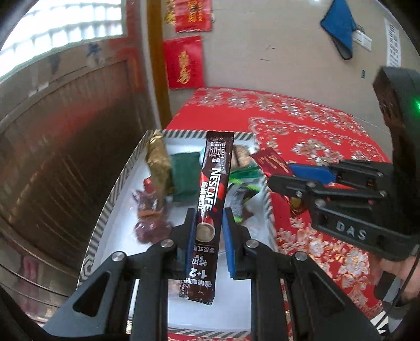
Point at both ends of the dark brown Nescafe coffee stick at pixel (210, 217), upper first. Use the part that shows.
(220, 130) and (198, 303)
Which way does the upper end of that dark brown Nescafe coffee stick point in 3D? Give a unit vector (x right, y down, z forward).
(0.12, -0.86, 0.49)
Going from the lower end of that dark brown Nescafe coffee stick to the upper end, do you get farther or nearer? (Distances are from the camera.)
farther
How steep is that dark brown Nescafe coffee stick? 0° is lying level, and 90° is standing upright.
16°
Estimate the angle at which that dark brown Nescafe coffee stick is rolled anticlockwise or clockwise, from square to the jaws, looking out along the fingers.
10° clockwise
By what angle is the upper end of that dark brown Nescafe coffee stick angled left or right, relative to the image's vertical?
7° right
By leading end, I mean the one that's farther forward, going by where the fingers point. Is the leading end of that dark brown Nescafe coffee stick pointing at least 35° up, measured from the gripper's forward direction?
yes
